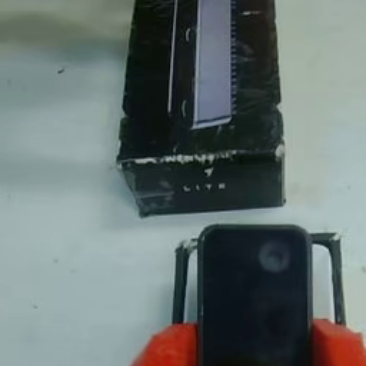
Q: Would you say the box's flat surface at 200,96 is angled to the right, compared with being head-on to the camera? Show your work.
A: Normal (right, down, forward): x=-0.18, y=-0.67, z=-0.72
Result: no
